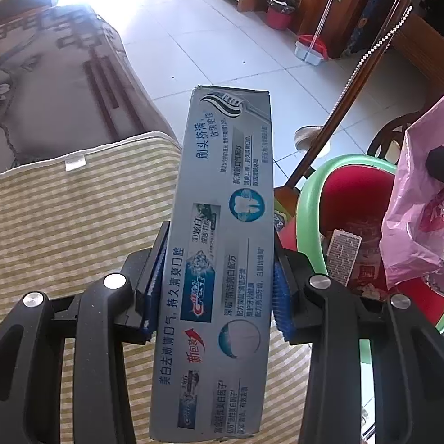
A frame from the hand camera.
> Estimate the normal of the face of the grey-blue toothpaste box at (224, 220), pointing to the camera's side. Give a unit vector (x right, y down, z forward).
(0.12, -0.28, -0.95)
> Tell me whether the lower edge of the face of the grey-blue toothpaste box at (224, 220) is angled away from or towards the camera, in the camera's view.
towards the camera
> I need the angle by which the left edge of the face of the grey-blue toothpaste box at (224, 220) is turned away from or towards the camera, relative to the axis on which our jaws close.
towards the camera by 5°
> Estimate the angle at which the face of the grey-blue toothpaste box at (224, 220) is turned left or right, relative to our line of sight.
right by 7°
